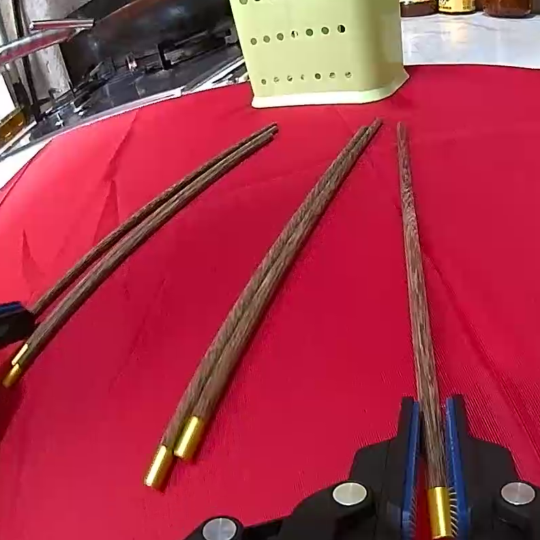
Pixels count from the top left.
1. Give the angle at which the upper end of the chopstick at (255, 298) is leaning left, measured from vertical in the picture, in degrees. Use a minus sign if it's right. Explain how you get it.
Ends: upper (378, 118); lower (158, 492)
Result: -30
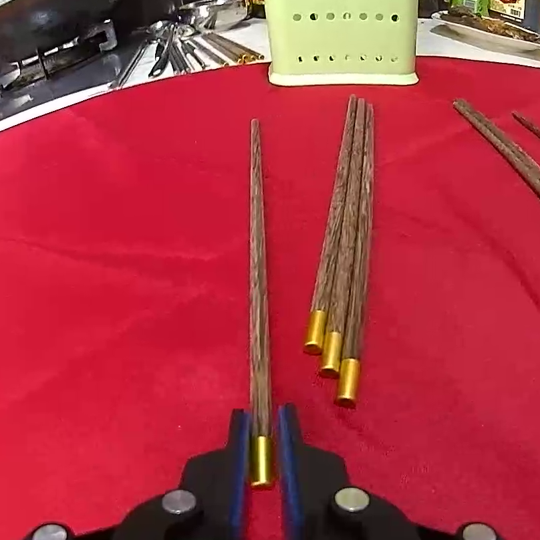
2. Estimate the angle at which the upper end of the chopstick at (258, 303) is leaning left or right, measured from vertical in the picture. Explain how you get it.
Ends: upper (254, 119); lower (263, 488)
Result: Left by 1 degree.
